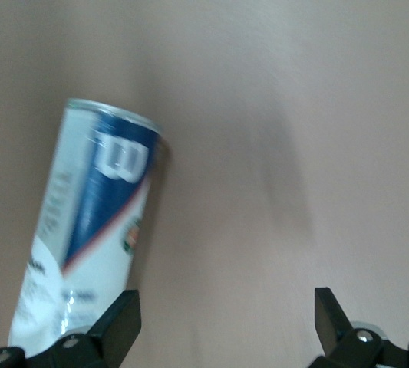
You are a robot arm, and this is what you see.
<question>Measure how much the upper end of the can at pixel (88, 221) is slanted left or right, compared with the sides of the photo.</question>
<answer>15 degrees right.</answer>
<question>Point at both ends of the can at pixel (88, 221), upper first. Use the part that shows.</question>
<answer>(119, 107) and (53, 355)</answer>
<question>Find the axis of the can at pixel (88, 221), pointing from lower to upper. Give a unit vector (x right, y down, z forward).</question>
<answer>x=0.24, y=-0.97, z=0.01</answer>
